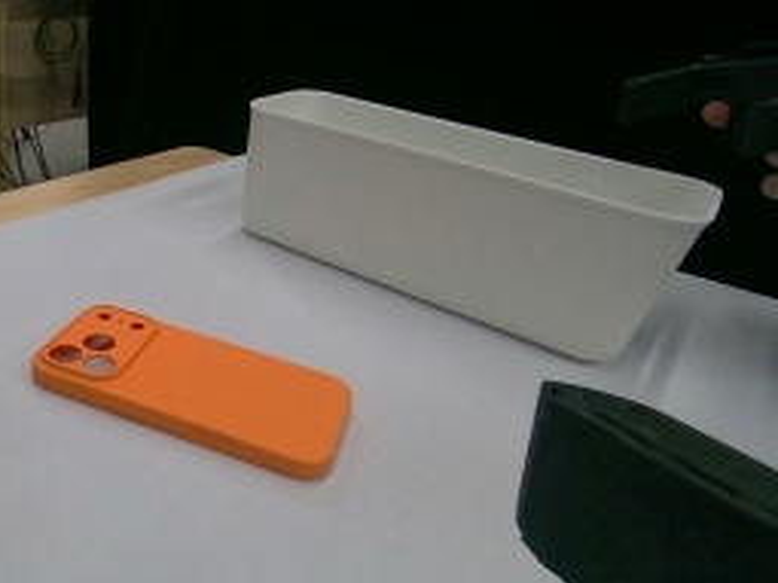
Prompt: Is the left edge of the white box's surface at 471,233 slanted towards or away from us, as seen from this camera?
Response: Away

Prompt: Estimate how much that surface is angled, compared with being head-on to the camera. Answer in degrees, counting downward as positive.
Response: 16

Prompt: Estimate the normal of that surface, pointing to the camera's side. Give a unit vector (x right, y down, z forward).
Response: [-0.40, 0.33, -0.85]

